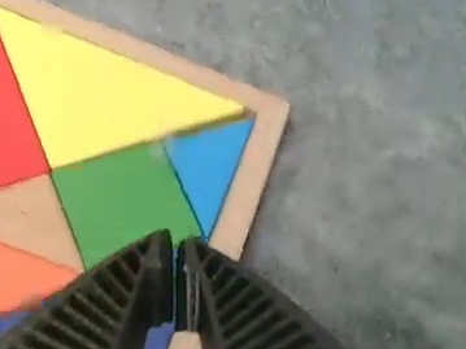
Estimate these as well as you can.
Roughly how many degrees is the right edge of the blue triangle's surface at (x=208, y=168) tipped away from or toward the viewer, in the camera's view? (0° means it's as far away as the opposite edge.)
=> 7° away from the viewer
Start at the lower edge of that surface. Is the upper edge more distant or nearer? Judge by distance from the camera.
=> more distant
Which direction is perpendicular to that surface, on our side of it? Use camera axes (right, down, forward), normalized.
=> [0.15, -0.40, -0.90]
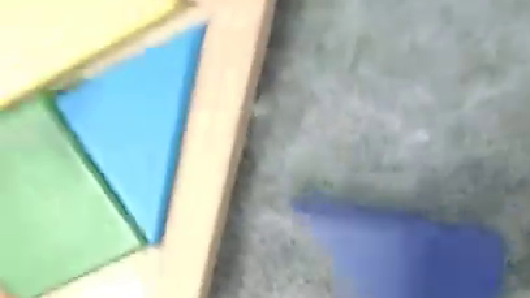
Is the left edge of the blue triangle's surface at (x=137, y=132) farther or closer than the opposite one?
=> farther
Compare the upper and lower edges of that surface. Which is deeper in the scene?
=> the lower edge
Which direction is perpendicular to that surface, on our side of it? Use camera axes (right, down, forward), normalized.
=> [-0.27, 0.22, -0.94]
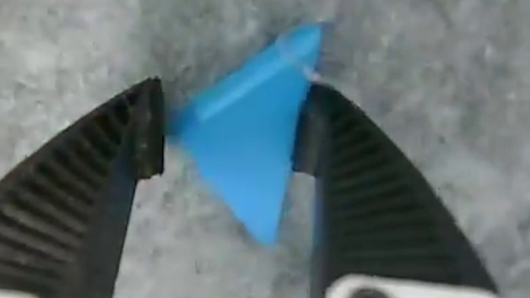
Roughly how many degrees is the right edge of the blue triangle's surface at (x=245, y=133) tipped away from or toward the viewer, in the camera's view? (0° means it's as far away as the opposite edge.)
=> 4° away from the viewer
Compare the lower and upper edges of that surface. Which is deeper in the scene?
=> the lower edge
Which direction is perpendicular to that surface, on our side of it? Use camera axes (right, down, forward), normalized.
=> [0.10, 0.33, -0.94]
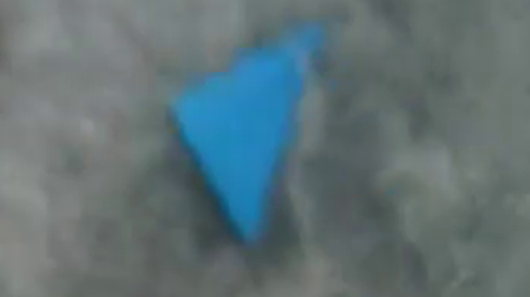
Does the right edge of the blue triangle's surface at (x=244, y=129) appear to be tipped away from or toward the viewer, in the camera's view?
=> away from the viewer
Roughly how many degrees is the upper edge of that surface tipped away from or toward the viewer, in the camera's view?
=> 5° toward the viewer
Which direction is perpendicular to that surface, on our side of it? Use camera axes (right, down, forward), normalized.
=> [0.26, 0.11, -0.96]
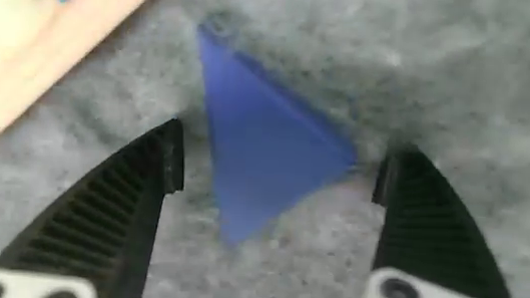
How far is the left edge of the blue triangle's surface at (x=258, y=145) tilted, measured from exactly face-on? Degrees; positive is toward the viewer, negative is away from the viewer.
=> -6
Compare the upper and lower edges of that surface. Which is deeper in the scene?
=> the lower edge
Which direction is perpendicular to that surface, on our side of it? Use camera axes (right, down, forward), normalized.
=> [-0.07, 0.64, -0.76]
